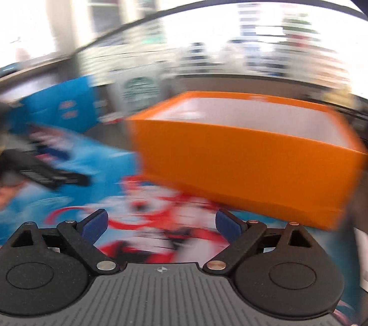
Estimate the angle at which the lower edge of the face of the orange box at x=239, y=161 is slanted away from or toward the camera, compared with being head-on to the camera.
Away by 29 degrees.

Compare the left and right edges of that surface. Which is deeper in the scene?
Left.

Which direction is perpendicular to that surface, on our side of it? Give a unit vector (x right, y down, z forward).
(-0.47, 0.49, -0.74)

